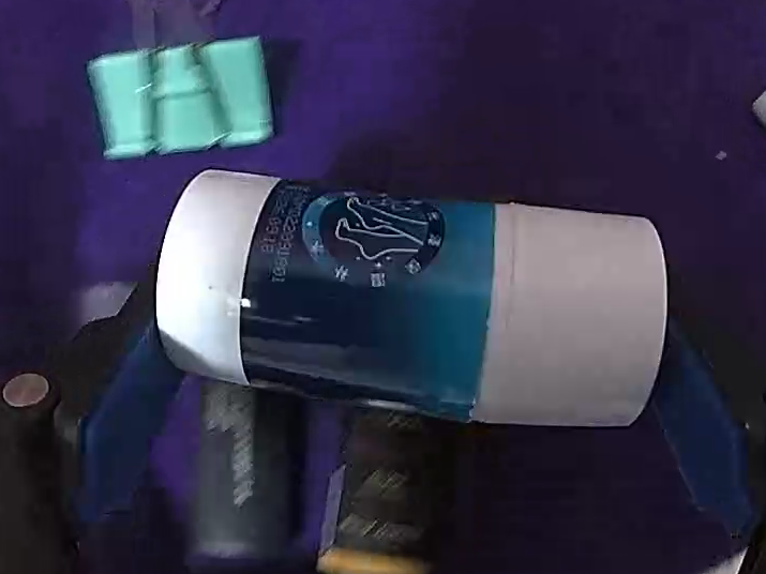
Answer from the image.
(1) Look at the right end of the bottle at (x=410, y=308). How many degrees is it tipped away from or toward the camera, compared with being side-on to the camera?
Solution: 1° toward
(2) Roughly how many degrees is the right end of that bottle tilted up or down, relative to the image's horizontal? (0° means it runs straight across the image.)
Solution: 8° down
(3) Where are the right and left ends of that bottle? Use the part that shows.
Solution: (x=664, y=333) and (x=159, y=259)
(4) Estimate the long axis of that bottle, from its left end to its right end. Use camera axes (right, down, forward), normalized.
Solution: (0.99, 0.15, -0.06)
